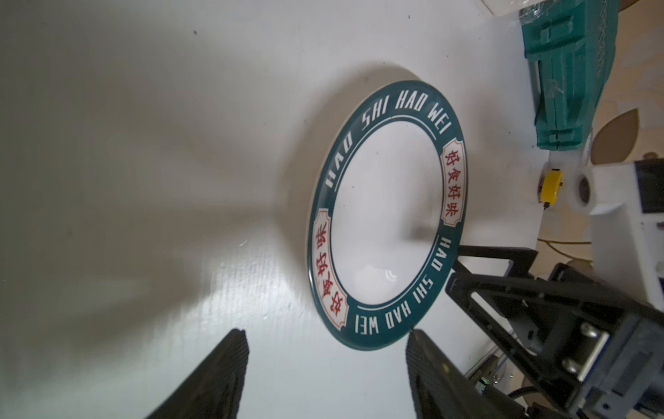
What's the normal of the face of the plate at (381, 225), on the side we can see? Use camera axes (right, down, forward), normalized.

x=0.62, y=0.19, z=-0.76

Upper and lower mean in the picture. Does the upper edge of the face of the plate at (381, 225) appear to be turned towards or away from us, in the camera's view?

Towards us

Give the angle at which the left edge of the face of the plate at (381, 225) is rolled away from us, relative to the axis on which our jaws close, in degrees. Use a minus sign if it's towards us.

-37

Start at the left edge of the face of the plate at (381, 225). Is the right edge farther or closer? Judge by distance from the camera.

Farther

